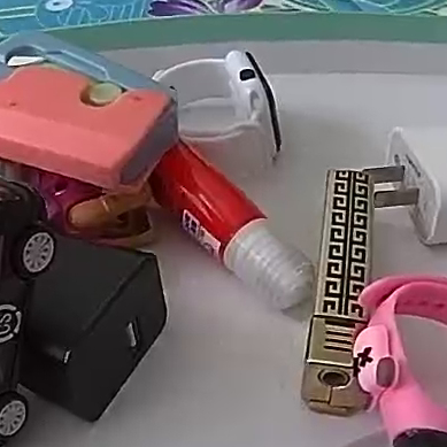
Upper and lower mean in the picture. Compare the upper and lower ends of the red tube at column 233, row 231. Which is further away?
Upper.
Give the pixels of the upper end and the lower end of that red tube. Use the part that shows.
column 160, row 159 and column 304, row 305
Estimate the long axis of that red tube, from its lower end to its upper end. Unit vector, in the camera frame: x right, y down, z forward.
x=-0.65, y=-0.66, z=0.37
